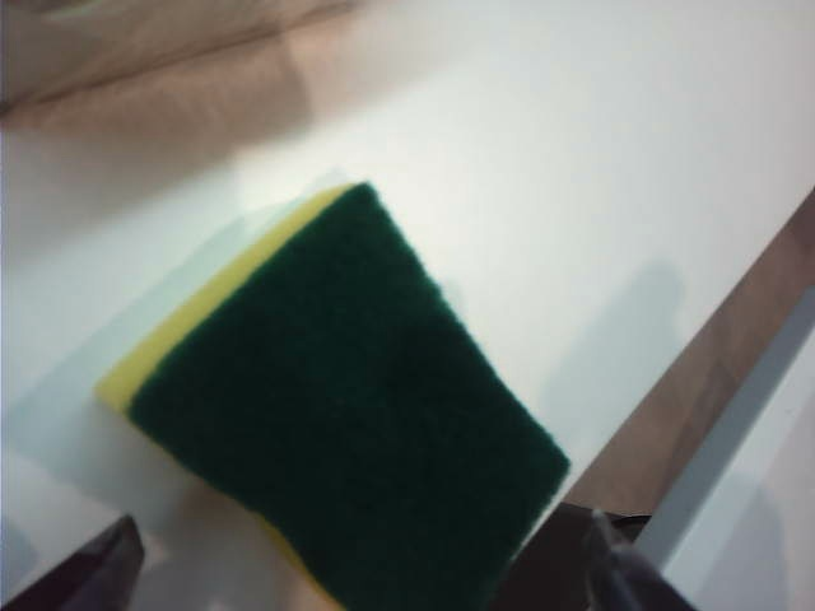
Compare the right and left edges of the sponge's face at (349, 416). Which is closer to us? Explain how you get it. Normal (right, down, forward): (0.58, -0.02, -0.82)
Result: left
